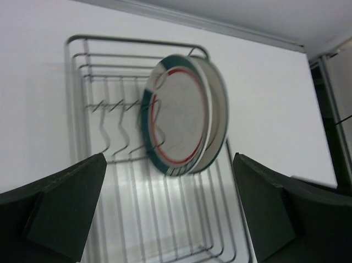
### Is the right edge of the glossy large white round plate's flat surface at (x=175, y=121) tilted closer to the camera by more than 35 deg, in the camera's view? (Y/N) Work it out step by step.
Normal (right, down, forward): x=-0.79, y=-0.01, z=-0.62
Result: Y

